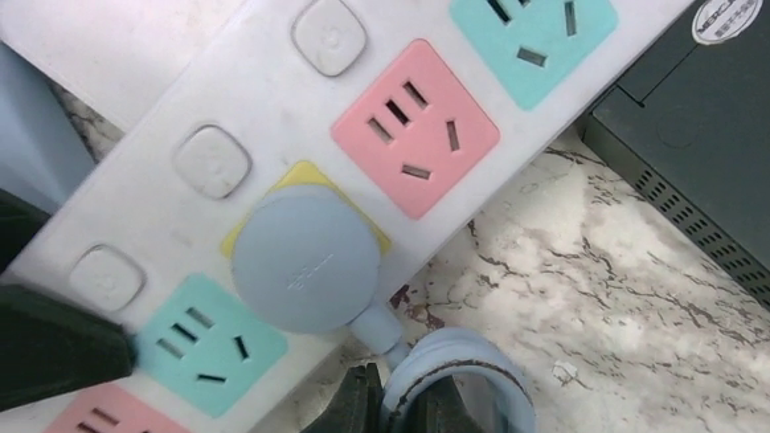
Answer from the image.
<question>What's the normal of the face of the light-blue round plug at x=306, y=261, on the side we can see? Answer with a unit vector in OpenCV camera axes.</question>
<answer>(0.18, 0.10, -0.98)</answer>
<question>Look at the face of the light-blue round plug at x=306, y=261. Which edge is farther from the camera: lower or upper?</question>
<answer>lower</answer>
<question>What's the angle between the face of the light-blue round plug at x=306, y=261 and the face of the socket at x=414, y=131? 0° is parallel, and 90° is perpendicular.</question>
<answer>9°</answer>
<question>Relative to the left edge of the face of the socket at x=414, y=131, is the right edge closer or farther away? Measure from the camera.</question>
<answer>farther away</answer>
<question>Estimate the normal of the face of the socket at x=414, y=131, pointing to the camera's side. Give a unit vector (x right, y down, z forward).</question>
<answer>(0.16, 0.25, -0.96)</answer>
